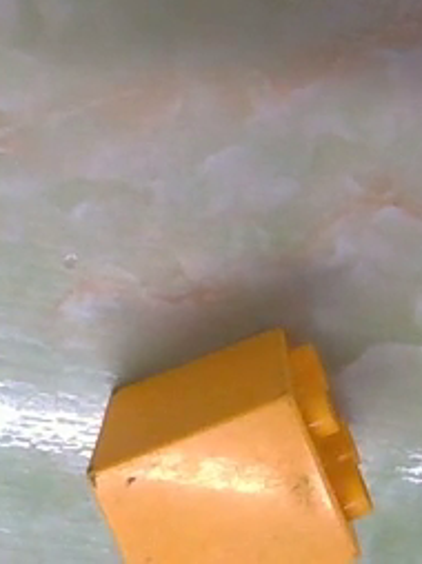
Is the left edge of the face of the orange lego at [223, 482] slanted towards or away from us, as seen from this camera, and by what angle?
2 deg away from us.
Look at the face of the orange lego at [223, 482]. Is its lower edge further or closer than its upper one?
Further.
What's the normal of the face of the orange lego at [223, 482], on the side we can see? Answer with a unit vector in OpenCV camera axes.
x=-0.04, y=0.32, z=-0.95
